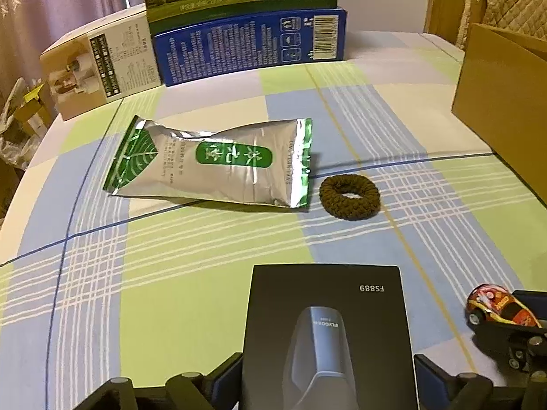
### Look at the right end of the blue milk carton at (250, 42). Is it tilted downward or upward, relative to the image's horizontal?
upward

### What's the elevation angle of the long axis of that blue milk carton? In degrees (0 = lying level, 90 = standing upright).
1 degree

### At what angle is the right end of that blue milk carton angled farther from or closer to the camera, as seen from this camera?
farther from the camera by 3 degrees

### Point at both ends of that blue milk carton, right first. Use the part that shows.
(347, 33) and (156, 65)

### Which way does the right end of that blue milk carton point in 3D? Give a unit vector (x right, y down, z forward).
(0.98, -0.20, 0.04)

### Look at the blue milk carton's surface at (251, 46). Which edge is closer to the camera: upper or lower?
the upper edge

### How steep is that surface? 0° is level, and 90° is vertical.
89 degrees

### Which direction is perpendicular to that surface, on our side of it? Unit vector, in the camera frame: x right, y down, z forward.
(0.16, 0.67, -0.72)

